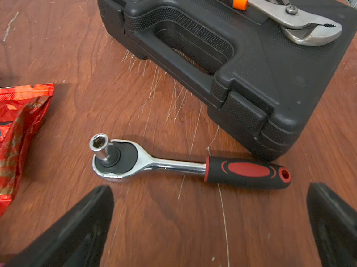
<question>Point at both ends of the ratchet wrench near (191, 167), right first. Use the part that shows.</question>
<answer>(291, 179) and (85, 155)</answer>
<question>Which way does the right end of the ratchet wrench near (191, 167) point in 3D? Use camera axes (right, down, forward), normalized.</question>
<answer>(0.98, 0.12, -0.16)</answer>
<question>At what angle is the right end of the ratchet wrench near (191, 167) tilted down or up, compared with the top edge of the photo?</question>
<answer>Down by 6°</answer>
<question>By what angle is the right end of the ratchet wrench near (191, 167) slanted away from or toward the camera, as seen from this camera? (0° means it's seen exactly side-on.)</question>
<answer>Toward by 6°</answer>
